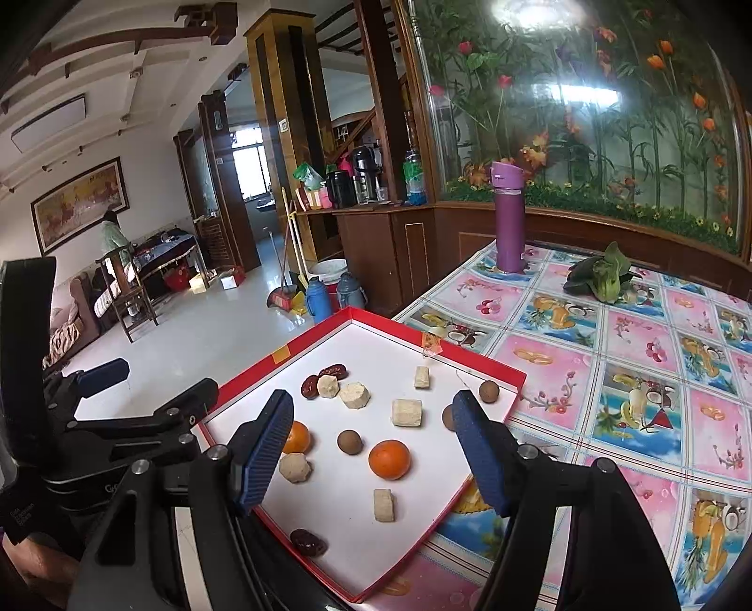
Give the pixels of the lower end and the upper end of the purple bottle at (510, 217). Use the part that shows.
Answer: (509, 273) and (507, 161)
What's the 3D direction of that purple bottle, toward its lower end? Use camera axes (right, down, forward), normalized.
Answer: (0.16, 0.87, 0.47)
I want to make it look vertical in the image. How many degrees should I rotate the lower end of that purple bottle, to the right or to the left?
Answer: turn it 1° to the left
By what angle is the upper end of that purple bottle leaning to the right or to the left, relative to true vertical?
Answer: 3° to the left
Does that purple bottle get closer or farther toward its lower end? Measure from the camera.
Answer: farther
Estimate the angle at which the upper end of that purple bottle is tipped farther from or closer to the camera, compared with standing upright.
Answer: 0°
